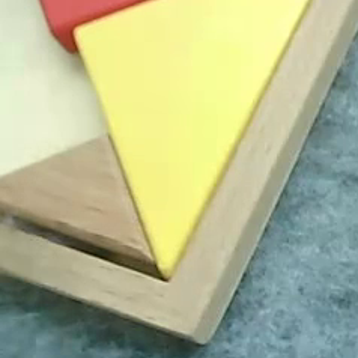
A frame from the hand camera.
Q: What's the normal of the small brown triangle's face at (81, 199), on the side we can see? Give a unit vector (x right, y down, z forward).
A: (-0.39, -0.43, -0.81)
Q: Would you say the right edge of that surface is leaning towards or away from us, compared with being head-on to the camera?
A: towards us
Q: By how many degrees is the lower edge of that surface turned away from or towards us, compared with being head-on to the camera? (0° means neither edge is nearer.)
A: 27° towards us
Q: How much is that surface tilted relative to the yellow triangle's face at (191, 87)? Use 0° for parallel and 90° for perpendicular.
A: 1°
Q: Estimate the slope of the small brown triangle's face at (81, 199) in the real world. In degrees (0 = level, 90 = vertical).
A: 1°
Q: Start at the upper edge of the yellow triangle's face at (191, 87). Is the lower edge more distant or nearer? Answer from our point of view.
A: nearer
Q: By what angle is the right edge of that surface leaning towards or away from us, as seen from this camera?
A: 24° towards us
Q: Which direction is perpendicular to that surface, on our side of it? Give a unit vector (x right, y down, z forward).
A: (-0.37, -0.43, -0.82)
